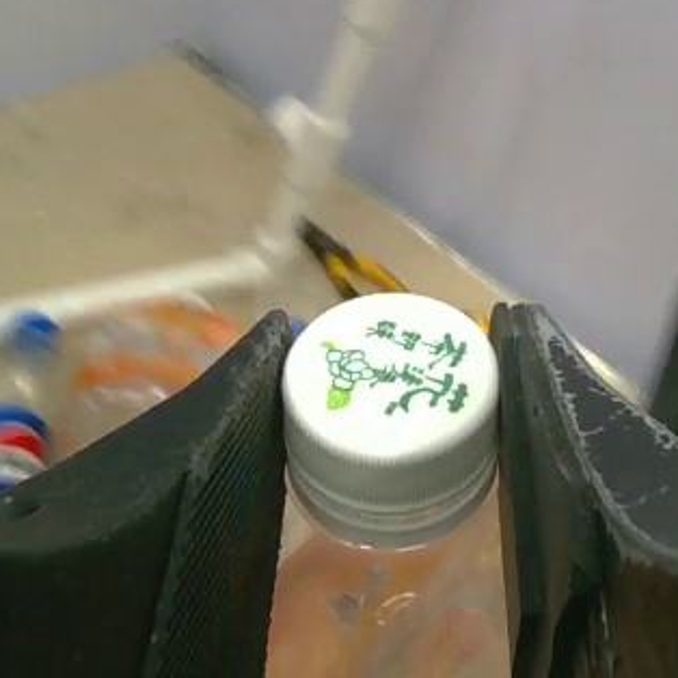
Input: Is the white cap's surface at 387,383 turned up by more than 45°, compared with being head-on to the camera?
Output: No.
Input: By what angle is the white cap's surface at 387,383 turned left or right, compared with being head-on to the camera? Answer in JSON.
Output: {"direction": "left", "degrees": 4}
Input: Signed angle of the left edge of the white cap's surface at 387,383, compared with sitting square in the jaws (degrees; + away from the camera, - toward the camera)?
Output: 1
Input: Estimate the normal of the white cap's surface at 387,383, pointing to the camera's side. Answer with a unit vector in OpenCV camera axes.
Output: x=-0.10, y=-0.59, z=-0.80
